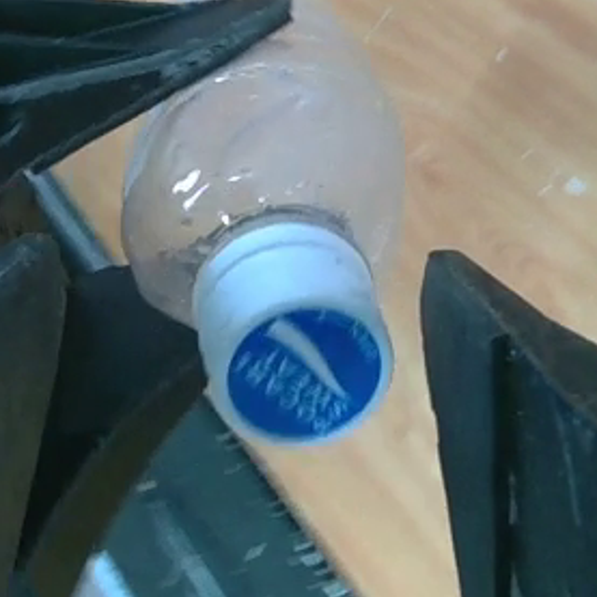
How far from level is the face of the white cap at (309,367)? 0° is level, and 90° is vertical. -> 52 deg.
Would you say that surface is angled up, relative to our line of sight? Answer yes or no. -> No.
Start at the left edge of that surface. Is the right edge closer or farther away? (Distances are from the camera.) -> Farther away.
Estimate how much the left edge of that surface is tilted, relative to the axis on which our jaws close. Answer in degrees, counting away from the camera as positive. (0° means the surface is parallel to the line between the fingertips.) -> -6
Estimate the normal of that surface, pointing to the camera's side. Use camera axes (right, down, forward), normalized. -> x=0.11, y=0.49, z=-0.86
